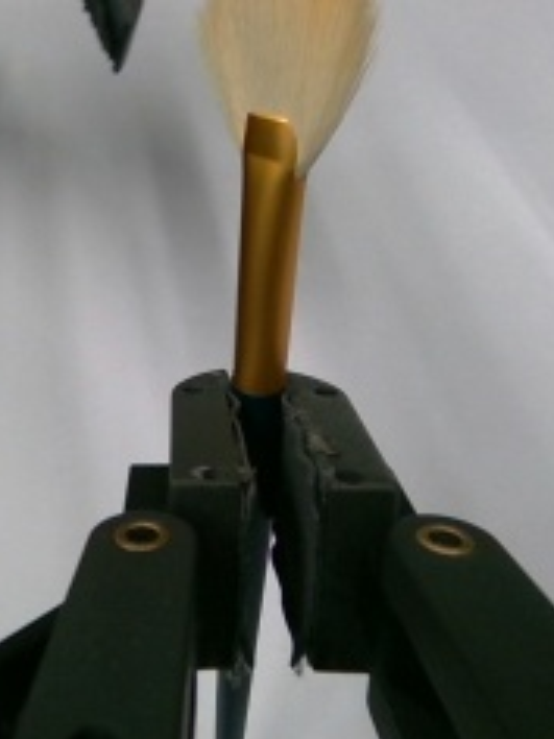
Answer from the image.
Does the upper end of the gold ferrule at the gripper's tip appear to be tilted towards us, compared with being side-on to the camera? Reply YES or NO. YES
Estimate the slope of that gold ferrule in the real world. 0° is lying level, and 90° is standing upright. 62 degrees
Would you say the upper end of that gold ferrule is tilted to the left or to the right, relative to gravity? to the right
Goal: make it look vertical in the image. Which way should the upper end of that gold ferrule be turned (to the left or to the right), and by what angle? turn it 3 degrees to the left
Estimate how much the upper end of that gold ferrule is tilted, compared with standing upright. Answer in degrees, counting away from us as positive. 27
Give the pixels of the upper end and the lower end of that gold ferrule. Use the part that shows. <276, 114> and <263, 393>
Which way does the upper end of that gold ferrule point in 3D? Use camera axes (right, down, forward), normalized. [0.05, -0.87, -0.48]
